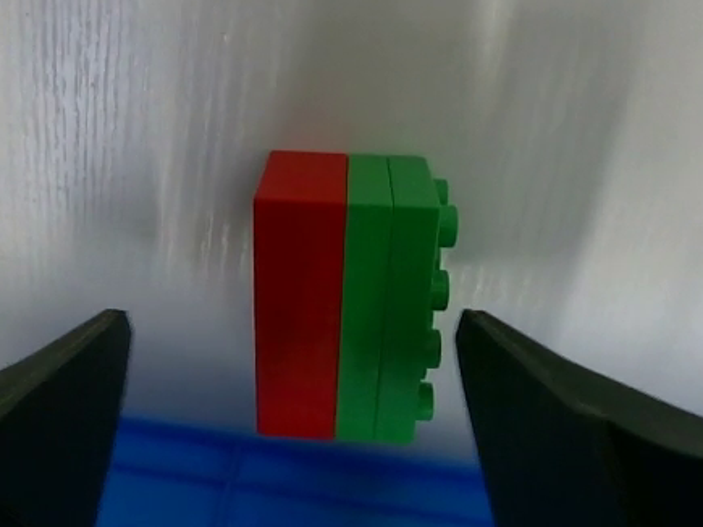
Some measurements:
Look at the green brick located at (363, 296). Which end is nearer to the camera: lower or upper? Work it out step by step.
Ends: upper (373, 157); lower (352, 440)
Axis, lower to upper (right, down, forward): x=0.06, y=-0.89, z=-0.44
Result: Upper.
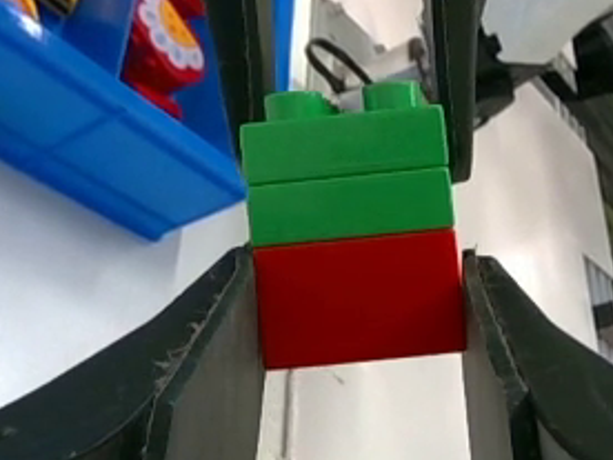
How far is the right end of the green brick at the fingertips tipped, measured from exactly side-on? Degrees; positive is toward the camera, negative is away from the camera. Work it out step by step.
Ends: right (452, 195); left (249, 219)
Axis, left to right (right, down, forward): x=0.99, y=-0.11, z=-0.13
Result: 4
